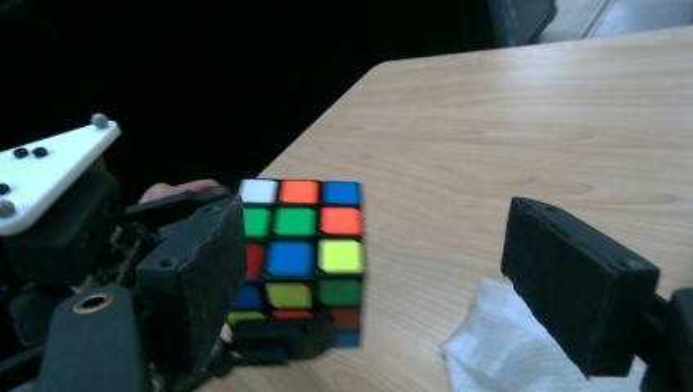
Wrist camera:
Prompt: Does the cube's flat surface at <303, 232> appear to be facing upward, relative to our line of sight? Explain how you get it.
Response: Normal (right, down, forward): [0.01, -0.71, -0.70]
Result: Yes

